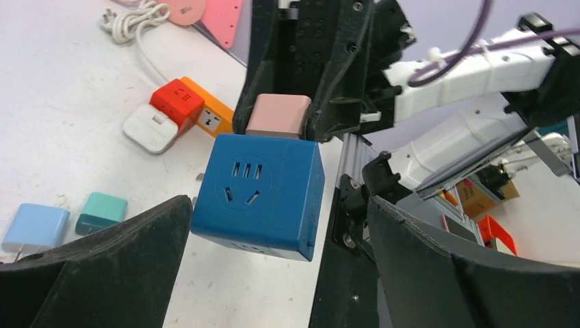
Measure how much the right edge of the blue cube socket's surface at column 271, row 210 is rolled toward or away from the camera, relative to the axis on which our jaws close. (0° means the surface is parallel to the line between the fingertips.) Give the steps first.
Normal (right, down, forward): (-0.17, -0.41, -0.90)
Line between the fingertips: (1.00, 0.01, -0.01)
Result: 10 degrees toward.

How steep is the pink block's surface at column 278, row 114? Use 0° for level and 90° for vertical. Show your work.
Normal (right, down, forward): (-0.16, -0.48, -0.86)
Up: (0.55, -0.56, -0.61)
Result: 45 degrees.

